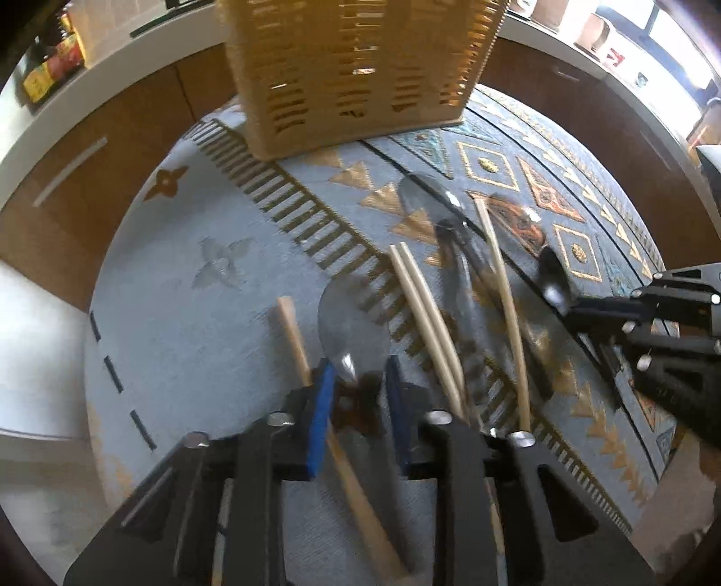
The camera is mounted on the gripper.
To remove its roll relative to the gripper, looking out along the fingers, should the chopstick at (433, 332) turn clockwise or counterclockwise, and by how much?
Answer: turn it 22° clockwise
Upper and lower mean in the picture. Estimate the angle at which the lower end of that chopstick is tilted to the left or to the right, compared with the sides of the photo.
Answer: 21° to the right
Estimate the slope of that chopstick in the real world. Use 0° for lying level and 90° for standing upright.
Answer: 0°
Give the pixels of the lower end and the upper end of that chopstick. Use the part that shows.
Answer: (465, 422) and (396, 243)
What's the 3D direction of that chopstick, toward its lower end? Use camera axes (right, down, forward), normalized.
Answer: [0.32, 0.90, -0.31]
